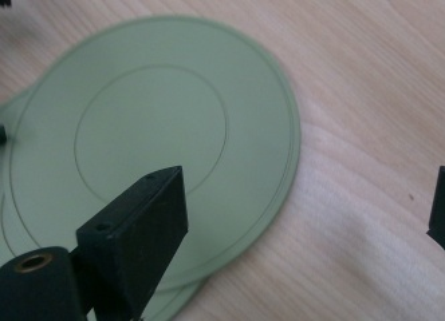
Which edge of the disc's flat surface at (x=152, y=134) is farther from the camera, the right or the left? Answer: left
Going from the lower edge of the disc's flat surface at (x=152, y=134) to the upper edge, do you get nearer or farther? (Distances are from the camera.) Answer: farther
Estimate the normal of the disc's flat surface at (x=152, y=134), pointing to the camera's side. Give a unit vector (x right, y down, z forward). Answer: [-0.17, -0.28, -0.94]
